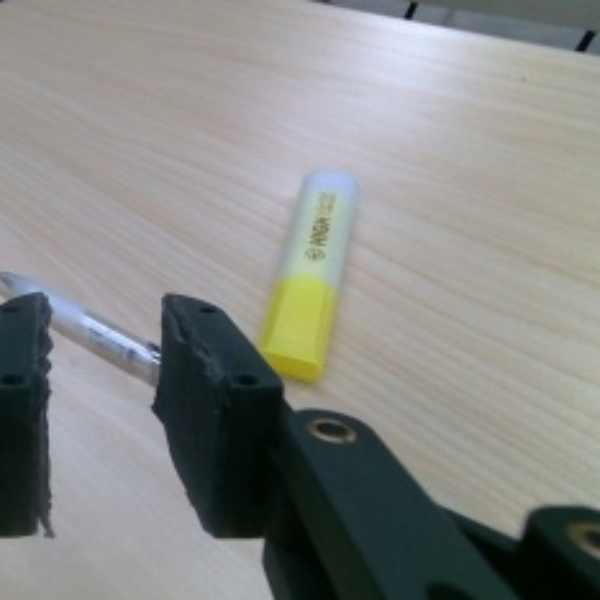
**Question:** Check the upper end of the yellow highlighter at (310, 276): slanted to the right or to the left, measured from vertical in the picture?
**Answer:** Right.

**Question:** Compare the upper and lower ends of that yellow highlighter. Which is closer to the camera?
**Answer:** Lower.

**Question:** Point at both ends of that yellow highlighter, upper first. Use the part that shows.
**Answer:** (334, 172) and (287, 376)

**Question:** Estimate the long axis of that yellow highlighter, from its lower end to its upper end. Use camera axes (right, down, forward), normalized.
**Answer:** [0.15, -0.70, 0.70]

